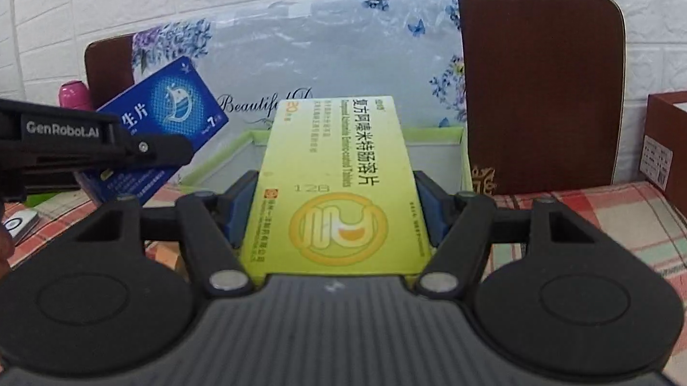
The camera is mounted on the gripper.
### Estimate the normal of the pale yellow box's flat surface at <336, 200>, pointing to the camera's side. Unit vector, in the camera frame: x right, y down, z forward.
x=-0.02, y=-0.67, z=-0.75

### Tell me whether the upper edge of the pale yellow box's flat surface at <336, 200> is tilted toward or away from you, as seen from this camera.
away

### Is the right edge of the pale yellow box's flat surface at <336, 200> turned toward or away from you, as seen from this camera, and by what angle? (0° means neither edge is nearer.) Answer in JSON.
{"direction": "toward", "degrees": 2}

